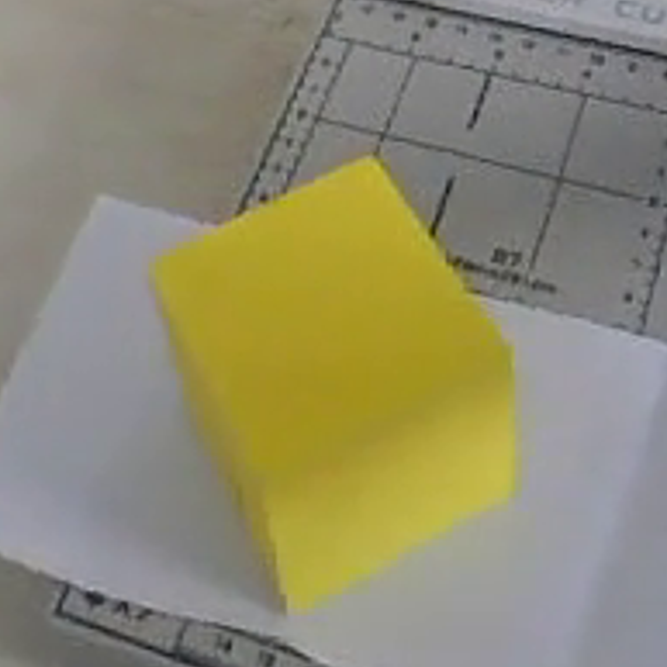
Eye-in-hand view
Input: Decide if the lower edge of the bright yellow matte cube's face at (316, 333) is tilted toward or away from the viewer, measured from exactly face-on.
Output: toward
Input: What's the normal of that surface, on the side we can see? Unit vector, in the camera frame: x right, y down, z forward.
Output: (-0.07, -0.53, -0.85)
